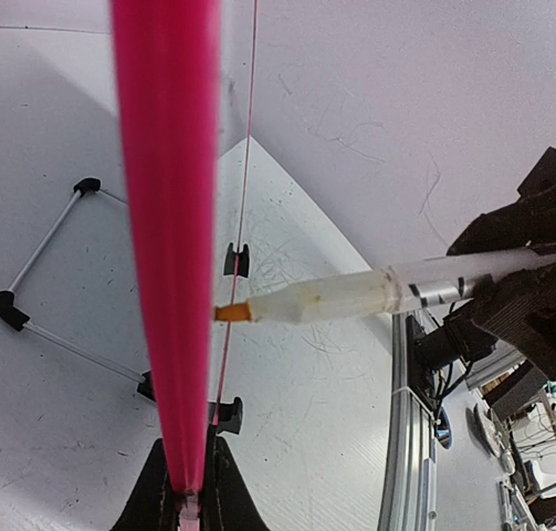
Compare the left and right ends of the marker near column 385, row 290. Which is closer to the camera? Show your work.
Ends: left column 214, row 317; right column 555, row 253
Axis, right to left (right, down, forward): (-0.97, 0.14, -0.18)
Result: the left end
